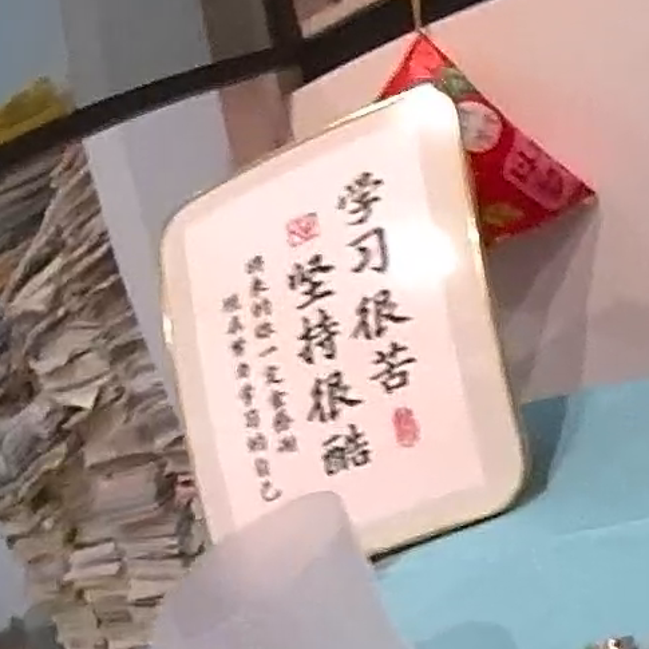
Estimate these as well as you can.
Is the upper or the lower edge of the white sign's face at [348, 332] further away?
Upper
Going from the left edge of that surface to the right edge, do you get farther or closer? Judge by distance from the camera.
Closer
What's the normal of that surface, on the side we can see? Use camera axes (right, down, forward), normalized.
[-0.43, -0.16, -0.89]
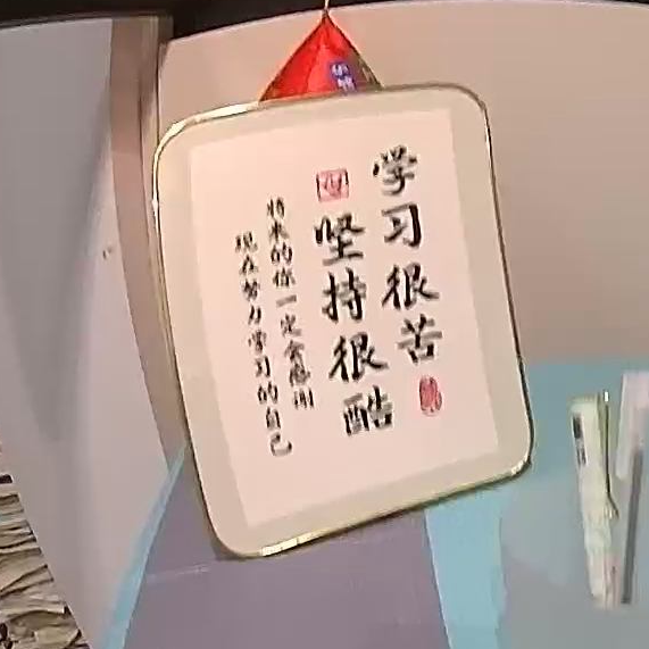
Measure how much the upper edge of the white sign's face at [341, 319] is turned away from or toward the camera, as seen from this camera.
Away by 8 deg
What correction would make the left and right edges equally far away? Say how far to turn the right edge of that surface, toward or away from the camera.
Turn it toward the camera by 8 deg
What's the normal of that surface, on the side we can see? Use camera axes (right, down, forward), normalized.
[0.11, -0.13, -0.99]
